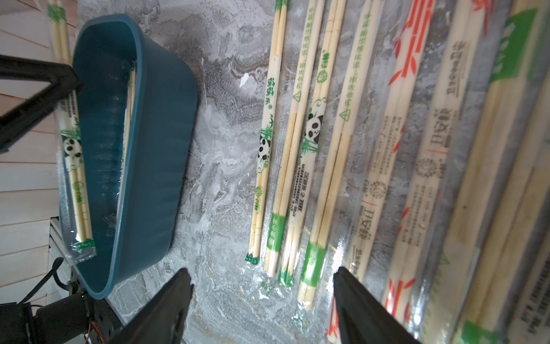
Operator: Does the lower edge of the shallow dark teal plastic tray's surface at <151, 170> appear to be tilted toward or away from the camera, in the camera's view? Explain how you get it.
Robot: Normal (right, down, forward): (0.91, 0.29, -0.28)
Result: away from the camera
